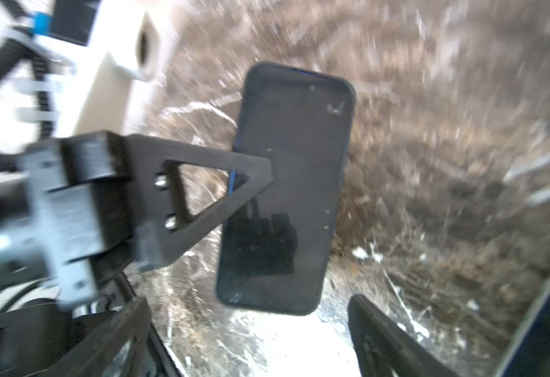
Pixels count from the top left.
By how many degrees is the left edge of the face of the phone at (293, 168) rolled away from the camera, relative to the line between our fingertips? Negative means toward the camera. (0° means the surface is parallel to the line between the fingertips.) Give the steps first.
Normal (right, down, forward): [0.13, 0.02, -0.99]
Line between the fingertips: [0.99, 0.00, 0.13]
Result: 0
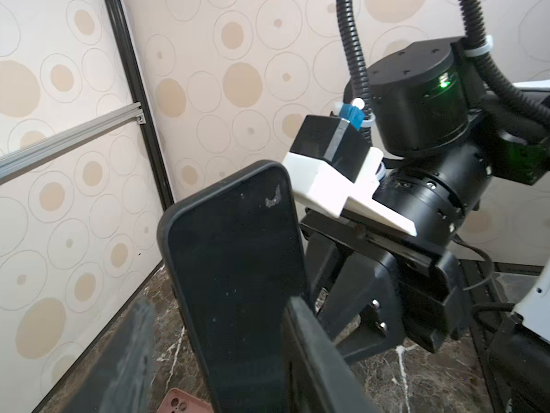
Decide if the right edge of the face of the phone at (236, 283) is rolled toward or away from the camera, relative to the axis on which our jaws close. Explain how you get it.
Normal (right, down, forward): [0.61, 0.29, -0.74]
Line between the fingertips: [0.98, -0.02, 0.19]
Result: Away from the camera.
